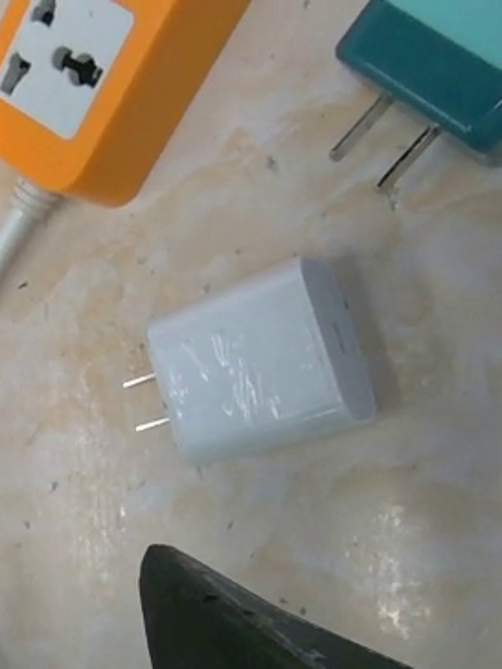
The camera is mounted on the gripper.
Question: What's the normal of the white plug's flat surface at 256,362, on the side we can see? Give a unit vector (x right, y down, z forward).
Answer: (-0.36, -0.03, -0.93)

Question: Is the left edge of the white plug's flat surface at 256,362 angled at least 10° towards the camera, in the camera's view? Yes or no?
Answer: No.

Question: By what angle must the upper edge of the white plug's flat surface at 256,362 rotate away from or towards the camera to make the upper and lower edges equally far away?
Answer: 0°.

